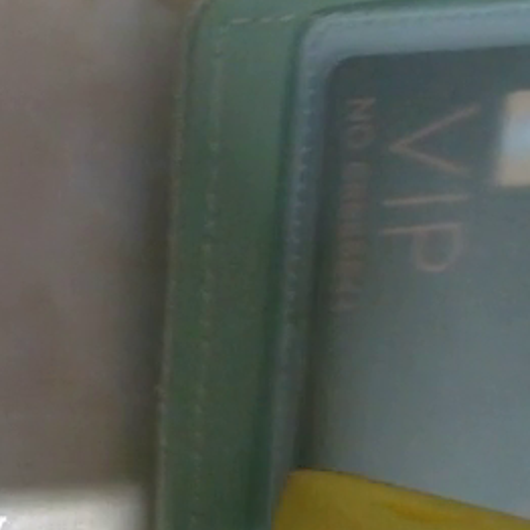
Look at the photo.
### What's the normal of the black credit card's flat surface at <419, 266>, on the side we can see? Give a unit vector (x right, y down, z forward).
(0.50, 0.29, -0.82)

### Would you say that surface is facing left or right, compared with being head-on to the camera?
Right.

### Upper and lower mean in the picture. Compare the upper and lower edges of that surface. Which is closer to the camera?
Upper.

